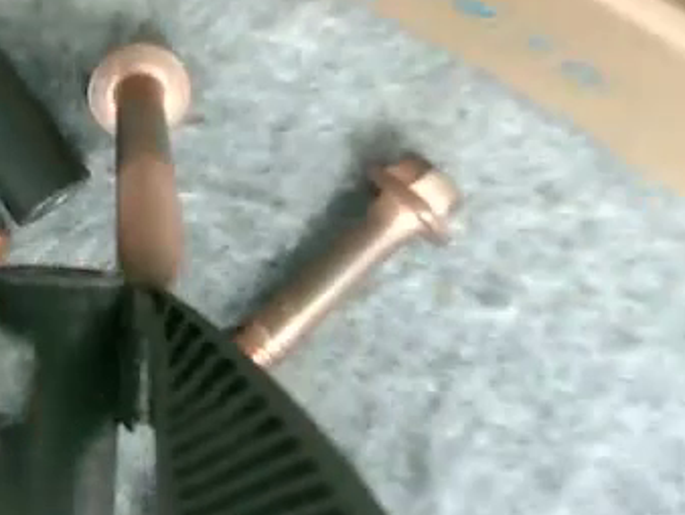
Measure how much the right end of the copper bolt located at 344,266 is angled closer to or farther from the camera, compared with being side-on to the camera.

farther by 2 degrees

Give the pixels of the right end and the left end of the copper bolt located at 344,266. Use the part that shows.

443,172 and 249,357

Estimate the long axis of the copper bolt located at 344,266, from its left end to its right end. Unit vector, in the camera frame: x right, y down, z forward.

x=0.71, y=-0.70, z=0.04

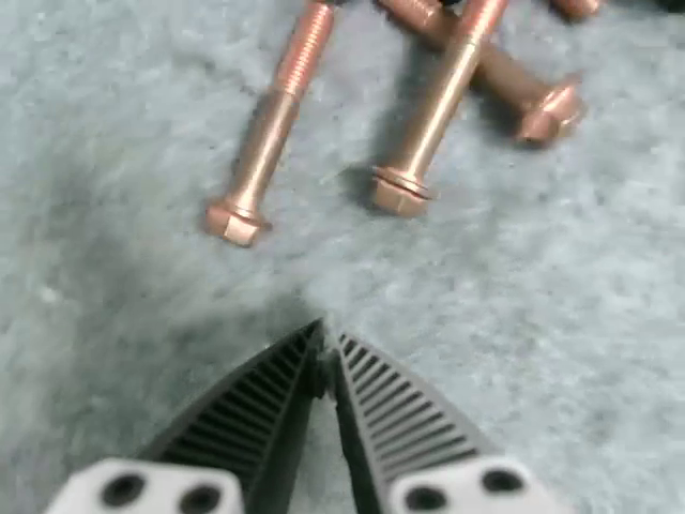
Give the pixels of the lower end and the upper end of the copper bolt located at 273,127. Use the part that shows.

227,240 and 323,0

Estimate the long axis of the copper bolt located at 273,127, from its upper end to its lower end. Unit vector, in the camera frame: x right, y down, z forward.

x=-0.37, y=0.93, z=0.01

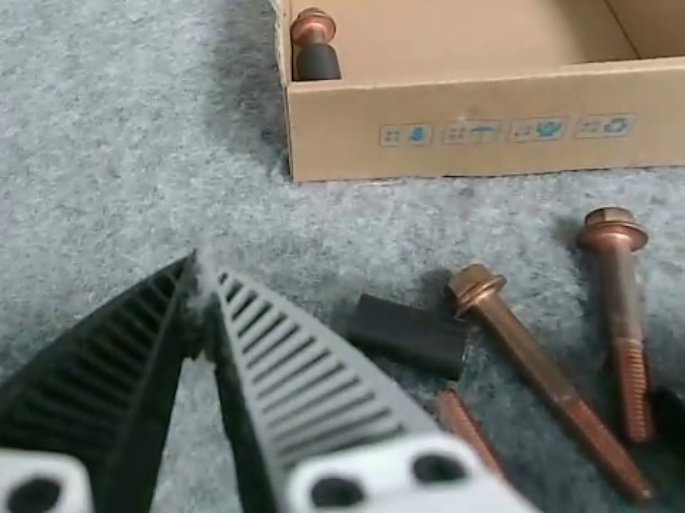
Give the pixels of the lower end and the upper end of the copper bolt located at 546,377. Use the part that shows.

645,502 and 460,270

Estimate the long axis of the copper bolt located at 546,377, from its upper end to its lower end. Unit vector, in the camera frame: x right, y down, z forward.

x=0.52, y=0.77, z=-0.36

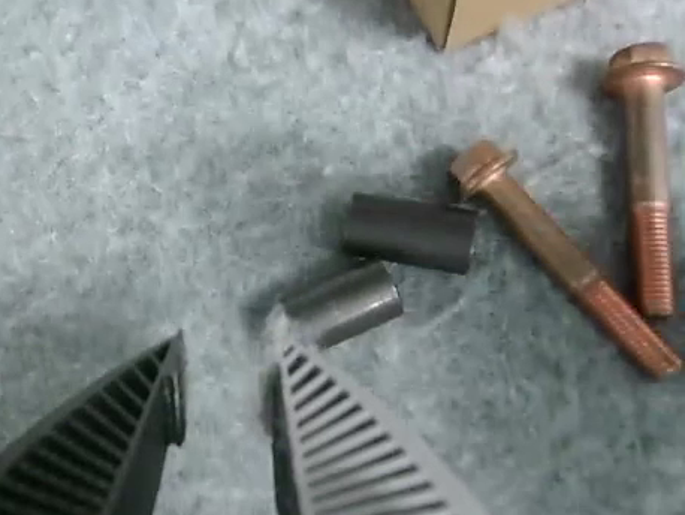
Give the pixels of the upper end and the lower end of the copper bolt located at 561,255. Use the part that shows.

467,149 and 666,375

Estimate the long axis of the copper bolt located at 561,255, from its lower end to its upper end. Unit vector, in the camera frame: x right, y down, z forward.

x=-0.59, y=-0.79, z=0.18

